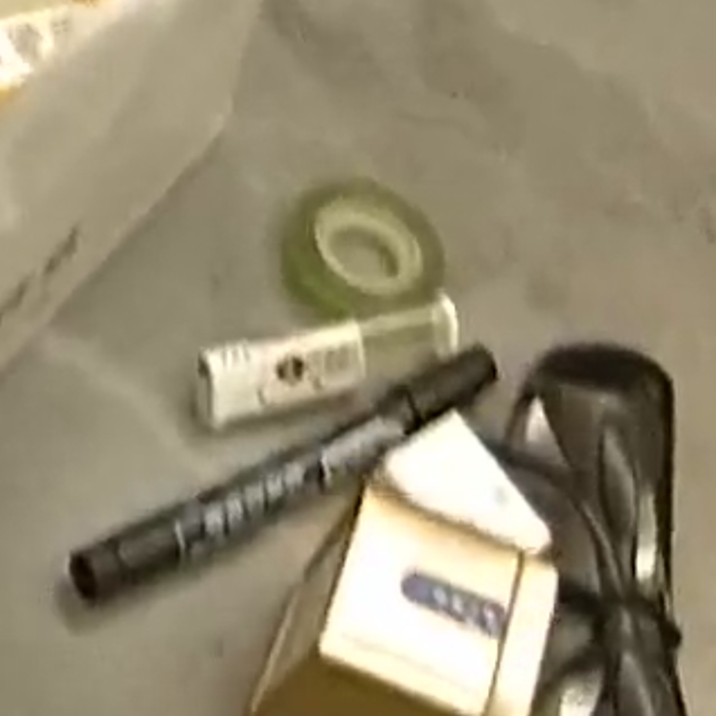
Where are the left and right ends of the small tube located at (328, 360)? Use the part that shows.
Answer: (192, 396) and (462, 322)
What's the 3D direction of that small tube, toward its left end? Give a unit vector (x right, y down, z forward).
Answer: [-0.81, 0.20, -0.56]
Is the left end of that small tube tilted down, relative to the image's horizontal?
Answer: yes
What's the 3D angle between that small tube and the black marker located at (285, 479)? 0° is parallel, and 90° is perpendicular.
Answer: 10 deg
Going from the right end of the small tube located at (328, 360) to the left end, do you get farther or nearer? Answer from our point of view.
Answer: nearer
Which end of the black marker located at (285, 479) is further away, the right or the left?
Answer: right
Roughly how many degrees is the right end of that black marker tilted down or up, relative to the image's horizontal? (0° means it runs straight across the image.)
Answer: up by 29 deg
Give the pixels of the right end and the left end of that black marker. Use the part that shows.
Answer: (494, 357) and (69, 589)
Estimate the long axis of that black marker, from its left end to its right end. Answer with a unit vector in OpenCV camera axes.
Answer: [0.73, -0.36, 0.58]
